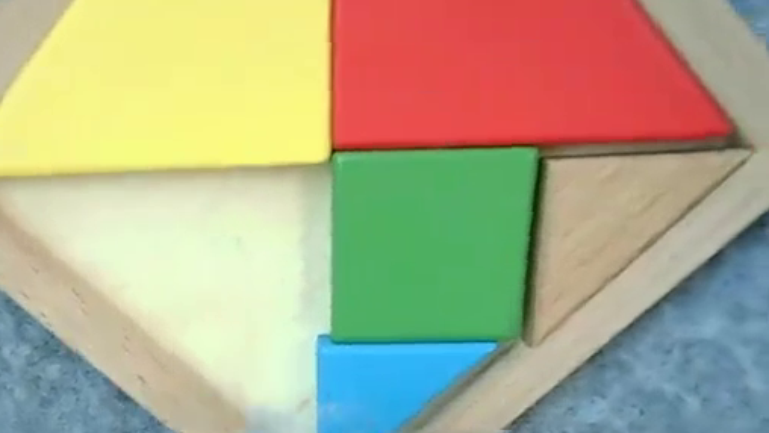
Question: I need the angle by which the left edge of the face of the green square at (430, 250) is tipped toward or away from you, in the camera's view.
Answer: Toward by 7 degrees

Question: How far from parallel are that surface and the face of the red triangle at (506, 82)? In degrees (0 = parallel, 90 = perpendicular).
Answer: 2 degrees

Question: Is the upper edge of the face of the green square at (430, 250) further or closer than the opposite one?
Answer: Closer

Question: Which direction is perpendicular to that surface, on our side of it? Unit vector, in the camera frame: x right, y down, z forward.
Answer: (0.05, 0.18, -0.98)

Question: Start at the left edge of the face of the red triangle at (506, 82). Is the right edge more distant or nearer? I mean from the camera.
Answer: More distant

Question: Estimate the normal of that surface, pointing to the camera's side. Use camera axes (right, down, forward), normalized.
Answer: (0.09, 0.16, -0.98)

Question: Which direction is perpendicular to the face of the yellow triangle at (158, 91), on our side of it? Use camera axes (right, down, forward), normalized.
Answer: (0.02, 0.17, -0.98)

